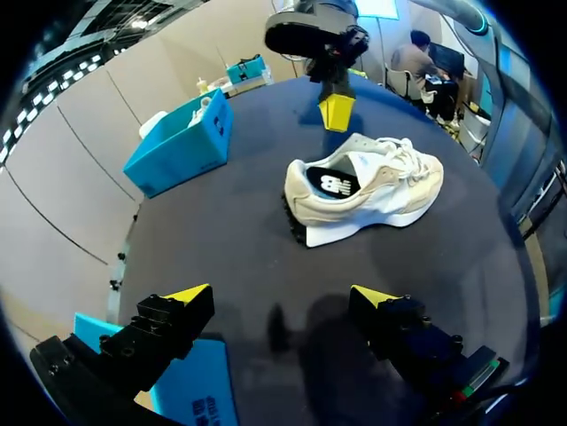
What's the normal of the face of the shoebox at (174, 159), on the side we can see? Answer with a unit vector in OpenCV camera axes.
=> x=0.18, y=0.79, z=-0.59
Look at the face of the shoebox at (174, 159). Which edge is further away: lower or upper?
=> lower
